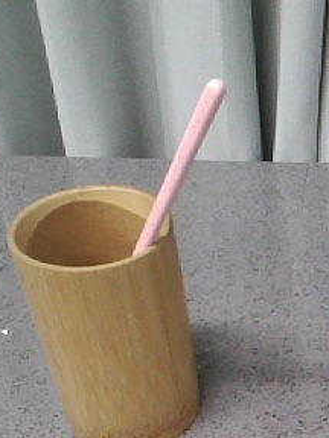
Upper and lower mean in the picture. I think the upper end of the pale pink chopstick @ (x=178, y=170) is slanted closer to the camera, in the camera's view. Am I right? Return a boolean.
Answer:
true
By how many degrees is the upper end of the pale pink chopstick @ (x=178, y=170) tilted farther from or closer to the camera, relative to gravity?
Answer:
closer to the camera by 18°
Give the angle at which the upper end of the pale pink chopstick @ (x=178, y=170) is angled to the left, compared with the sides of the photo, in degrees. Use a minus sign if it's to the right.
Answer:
-25
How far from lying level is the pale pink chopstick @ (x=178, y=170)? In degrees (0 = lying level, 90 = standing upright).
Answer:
60°
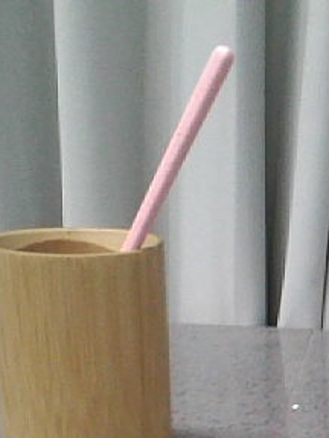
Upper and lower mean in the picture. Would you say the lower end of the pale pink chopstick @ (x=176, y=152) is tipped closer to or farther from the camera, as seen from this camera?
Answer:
farther from the camera
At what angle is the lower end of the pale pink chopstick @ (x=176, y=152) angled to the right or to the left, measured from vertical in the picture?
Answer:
to the left by 26°
